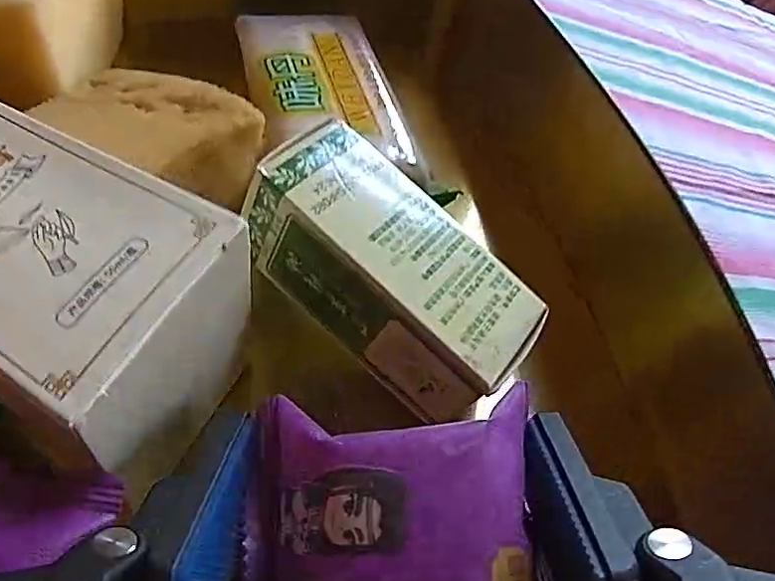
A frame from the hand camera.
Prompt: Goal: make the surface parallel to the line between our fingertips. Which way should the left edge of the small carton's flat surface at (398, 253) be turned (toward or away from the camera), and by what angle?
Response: turn it 20 degrees away from the camera

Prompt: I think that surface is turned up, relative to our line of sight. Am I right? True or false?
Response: true

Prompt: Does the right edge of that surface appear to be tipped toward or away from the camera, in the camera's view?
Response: away

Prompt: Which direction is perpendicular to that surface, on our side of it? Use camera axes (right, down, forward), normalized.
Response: x=0.36, y=-0.46, z=-0.81

